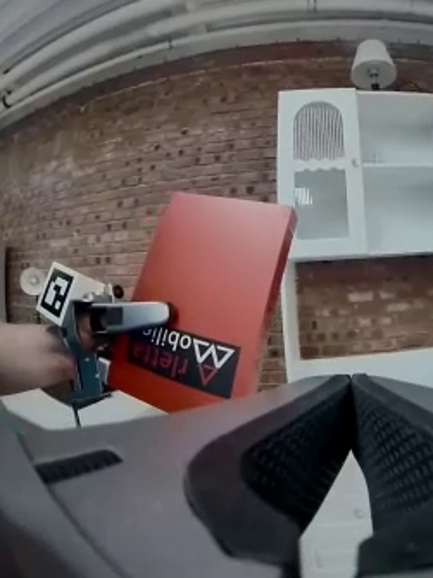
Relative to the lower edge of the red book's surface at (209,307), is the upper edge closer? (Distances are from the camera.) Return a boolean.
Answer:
false
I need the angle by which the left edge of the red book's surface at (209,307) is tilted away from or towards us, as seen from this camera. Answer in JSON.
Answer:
{"direction": "away", "degrees": 28}
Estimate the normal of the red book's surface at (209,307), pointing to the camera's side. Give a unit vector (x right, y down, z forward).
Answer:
[-0.43, -0.23, -0.87]
